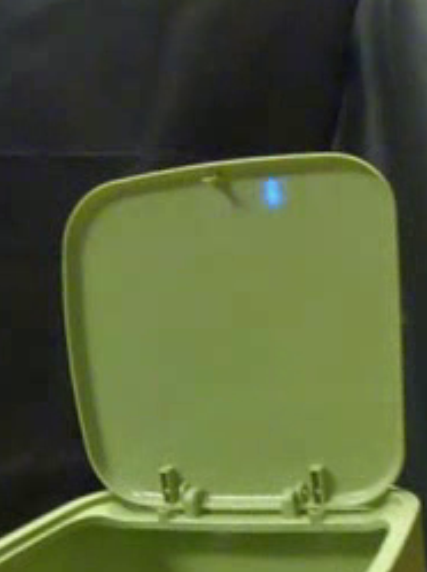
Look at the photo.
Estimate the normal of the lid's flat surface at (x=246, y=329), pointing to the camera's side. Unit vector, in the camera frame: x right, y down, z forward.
x=-0.44, y=0.13, z=-0.89
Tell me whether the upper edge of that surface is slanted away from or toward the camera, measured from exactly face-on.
Toward.
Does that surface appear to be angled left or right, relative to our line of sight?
Left.
